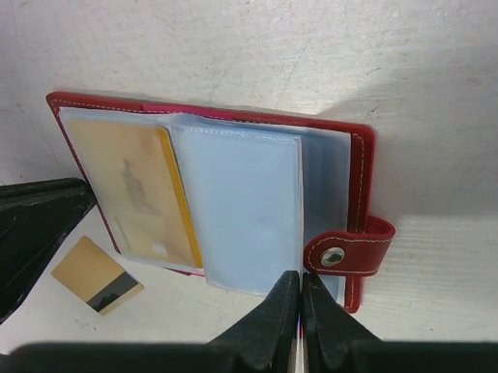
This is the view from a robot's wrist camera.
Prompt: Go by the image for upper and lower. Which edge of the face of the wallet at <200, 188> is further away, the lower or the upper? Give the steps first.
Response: Normal (right, down, forward): [-0.45, 0.50, -0.74]
Result: lower

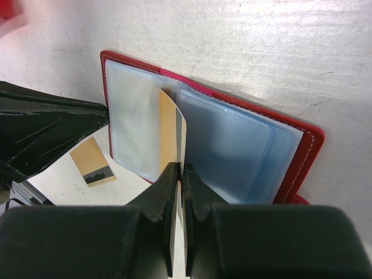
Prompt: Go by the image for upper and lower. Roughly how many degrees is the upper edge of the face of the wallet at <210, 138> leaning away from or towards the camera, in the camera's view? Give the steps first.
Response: Normal (right, down, forward): [-0.58, 0.39, -0.71]
Result: 26° towards

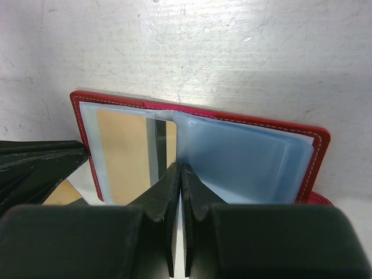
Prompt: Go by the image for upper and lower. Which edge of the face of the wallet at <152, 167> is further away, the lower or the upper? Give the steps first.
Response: Normal (right, down, forward): [-0.33, 0.46, -0.82]
Result: lower

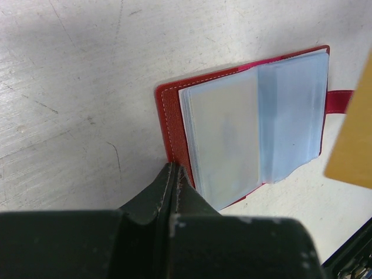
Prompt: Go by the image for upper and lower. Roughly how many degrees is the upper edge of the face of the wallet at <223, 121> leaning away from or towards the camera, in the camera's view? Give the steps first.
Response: Normal (right, down, forward): [0.45, 0.25, -0.86]
Result: 13° towards

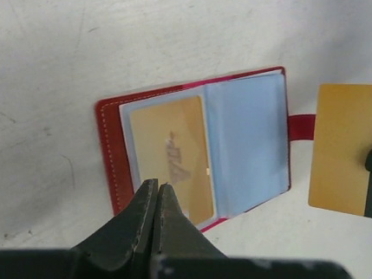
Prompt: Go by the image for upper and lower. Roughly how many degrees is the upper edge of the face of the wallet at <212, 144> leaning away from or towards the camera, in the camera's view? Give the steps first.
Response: Normal (right, down, forward): [0.59, 0.10, -0.80]
Result: 9° towards

